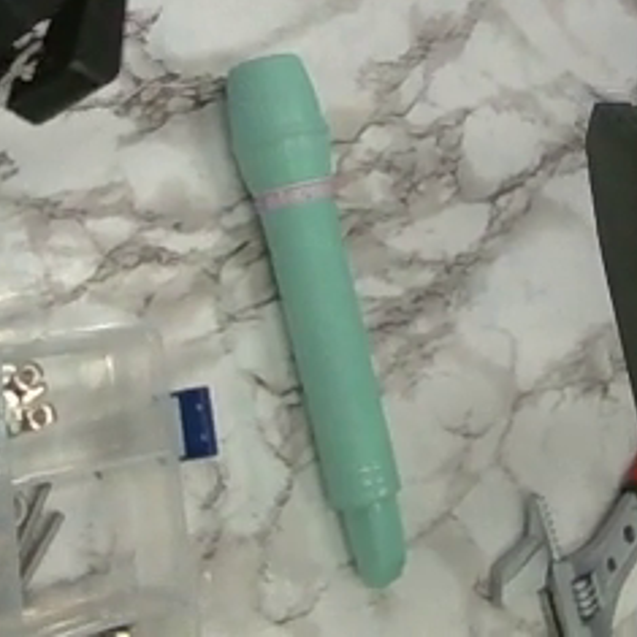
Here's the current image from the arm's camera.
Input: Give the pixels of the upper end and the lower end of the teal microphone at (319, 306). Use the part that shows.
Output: (260, 58) and (386, 585)
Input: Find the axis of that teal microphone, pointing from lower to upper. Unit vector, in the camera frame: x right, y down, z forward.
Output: x=-0.24, y=-0.97, z=-0.08
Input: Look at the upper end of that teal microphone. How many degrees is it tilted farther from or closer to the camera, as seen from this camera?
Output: 5° closer to the camera
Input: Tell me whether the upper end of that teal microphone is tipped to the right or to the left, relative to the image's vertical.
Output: to the left
